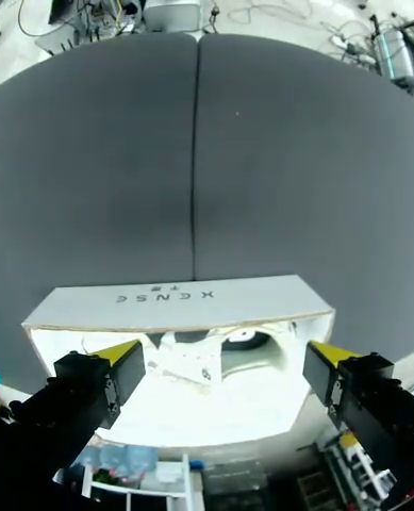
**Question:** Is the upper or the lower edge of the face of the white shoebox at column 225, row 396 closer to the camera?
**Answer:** upper

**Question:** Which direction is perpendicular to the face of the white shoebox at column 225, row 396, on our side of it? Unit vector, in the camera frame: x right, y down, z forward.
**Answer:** [0.06, 0.31, -0.95]

